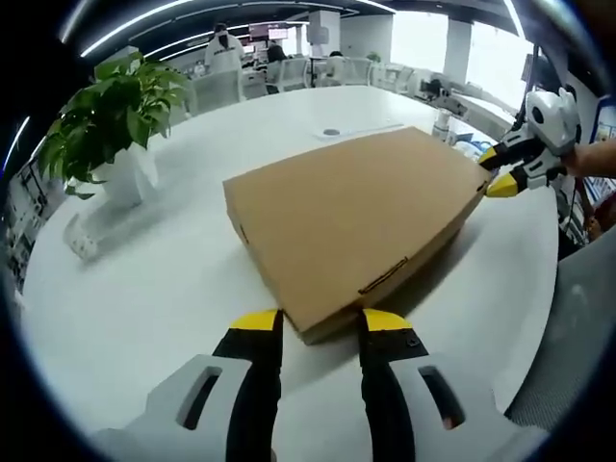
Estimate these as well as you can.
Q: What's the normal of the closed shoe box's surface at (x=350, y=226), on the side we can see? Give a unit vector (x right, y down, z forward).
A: x=-0.04, y=-0.62, z=-0.78
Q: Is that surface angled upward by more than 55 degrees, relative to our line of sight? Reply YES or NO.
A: NO
